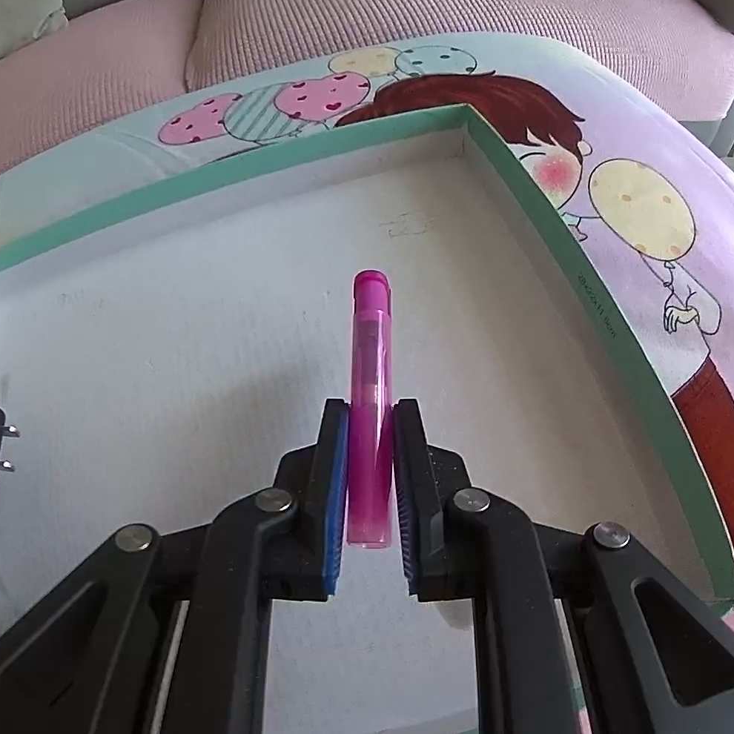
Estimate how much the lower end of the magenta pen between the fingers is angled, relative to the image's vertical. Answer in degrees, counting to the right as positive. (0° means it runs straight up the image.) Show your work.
Ends: lower (368,546); upper (373,270)
Result: -1

